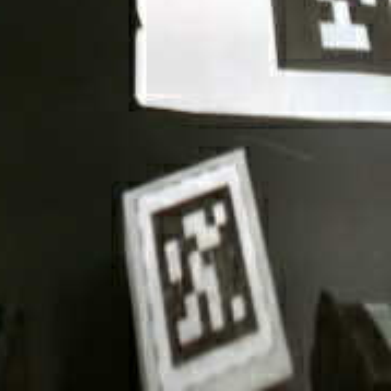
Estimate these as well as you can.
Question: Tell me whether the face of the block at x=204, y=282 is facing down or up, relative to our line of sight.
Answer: up

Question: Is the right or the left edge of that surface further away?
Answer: right

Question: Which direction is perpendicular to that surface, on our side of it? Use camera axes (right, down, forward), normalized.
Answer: (0.18, -0.31, -0.93)

